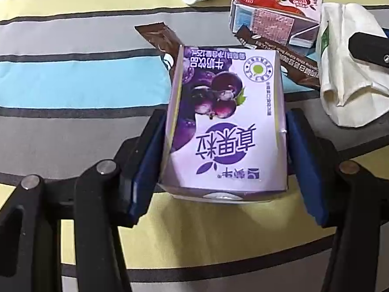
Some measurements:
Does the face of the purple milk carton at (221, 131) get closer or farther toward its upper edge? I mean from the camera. Farther.
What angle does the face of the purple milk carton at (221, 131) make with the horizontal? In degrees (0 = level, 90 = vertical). 6 deg.
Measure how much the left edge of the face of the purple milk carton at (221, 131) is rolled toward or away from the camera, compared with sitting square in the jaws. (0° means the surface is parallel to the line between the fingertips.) Toward the camera by 3 deg.
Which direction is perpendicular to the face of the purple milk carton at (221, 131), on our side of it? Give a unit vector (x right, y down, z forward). (-0.03, -0.31, -0.95)
